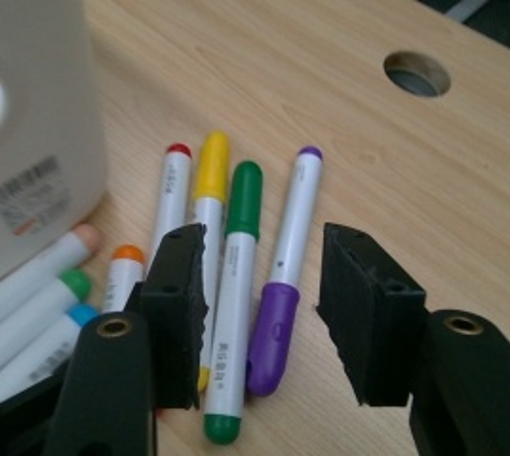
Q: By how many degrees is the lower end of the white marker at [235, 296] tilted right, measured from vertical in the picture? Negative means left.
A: -7
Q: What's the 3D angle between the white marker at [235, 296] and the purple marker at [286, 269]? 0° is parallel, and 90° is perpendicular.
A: 9°
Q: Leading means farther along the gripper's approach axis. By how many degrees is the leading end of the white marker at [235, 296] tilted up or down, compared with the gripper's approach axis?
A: 42° up
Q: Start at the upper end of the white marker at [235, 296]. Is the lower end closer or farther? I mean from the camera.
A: Closer
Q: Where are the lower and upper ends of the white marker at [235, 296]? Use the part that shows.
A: [217, 443] and [251, 162]
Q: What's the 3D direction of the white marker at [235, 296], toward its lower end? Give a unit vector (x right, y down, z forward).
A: [-0.09, 0.85, -0.51]
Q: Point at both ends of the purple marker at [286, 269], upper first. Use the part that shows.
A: [312, 146] and [258, 395]
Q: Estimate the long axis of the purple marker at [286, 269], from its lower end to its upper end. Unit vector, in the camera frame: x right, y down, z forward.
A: [0.23, -0.80, 0.55]
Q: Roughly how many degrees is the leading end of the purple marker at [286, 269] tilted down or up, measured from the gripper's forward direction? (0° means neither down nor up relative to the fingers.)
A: 39° up
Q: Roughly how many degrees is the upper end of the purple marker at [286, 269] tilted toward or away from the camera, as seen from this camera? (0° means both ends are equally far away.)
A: 32° away from the camera
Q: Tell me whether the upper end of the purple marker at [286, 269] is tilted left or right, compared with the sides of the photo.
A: Right
